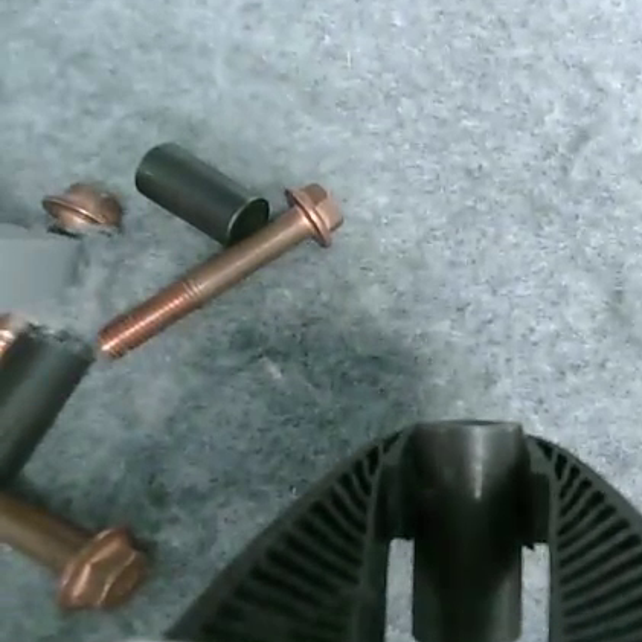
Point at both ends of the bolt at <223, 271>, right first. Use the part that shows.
<333, 199> and <100, 350>
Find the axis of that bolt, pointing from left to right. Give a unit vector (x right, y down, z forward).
(0.80, -0.59, 0.08)
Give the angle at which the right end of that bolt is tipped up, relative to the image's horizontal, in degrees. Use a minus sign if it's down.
33
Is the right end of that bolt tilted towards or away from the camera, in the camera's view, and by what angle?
1 degree away from the camera
